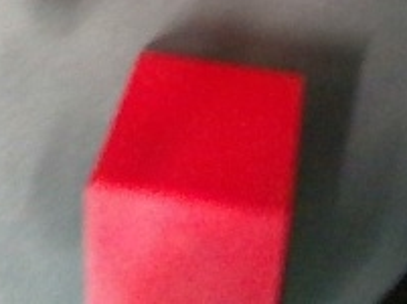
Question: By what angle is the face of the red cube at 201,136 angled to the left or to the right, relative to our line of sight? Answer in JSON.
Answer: {"direction": "right", "degrees": 3}

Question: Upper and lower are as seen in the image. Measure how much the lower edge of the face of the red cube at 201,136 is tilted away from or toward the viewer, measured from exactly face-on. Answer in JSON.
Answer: {"direction": "toward", "degrees": 47}

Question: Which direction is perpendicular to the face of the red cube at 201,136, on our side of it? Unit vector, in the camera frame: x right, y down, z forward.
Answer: [0.03, -0.71, -0.70]

